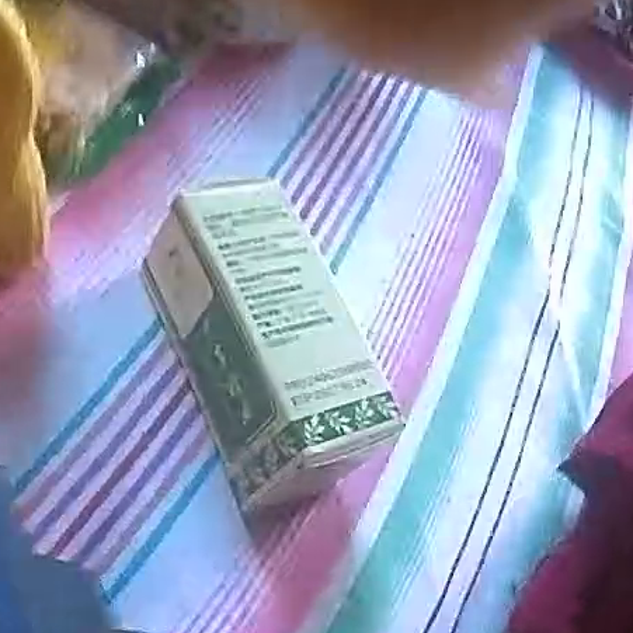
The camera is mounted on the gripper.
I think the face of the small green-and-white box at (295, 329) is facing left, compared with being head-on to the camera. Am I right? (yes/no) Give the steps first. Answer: Normal (right, down, forward): [0.45, -0.53, -0.72]
Result: No
